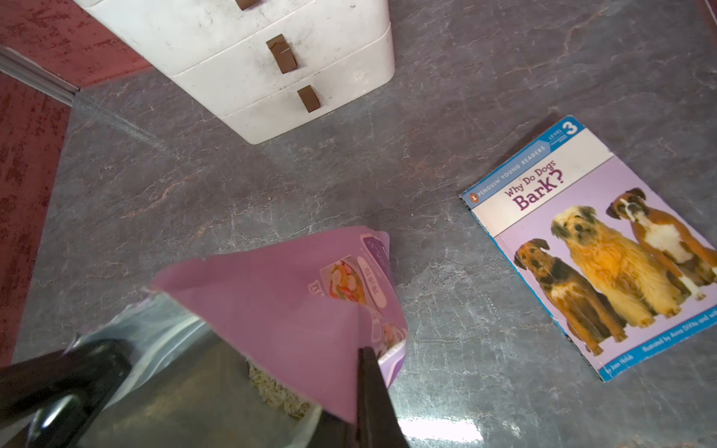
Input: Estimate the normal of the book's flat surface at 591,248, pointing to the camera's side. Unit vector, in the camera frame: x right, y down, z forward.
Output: (-0.33, -0.12, -0.94)
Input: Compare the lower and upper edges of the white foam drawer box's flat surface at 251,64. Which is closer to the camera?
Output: the upper edge
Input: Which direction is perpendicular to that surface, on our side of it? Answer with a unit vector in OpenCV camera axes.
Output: (0.29, 0.92, -0.28)
